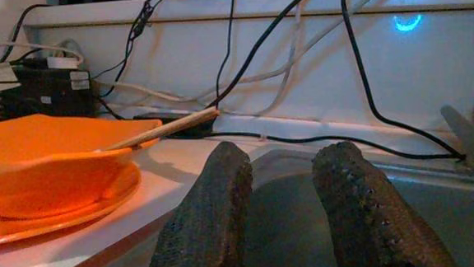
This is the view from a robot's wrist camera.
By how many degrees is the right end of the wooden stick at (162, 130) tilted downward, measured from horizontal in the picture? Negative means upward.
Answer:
-20
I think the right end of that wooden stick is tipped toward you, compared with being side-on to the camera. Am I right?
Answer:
yes
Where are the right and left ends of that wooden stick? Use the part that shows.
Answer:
(218, 110) and (101, 153)
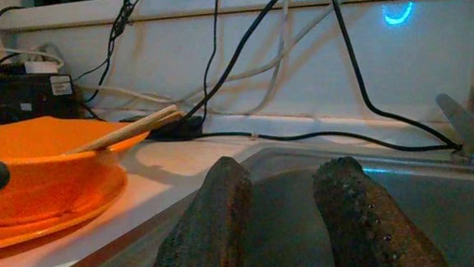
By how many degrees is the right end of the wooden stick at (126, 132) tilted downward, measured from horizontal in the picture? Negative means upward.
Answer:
-23
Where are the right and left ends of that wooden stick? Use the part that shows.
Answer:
(179, 110) and (67, 157)
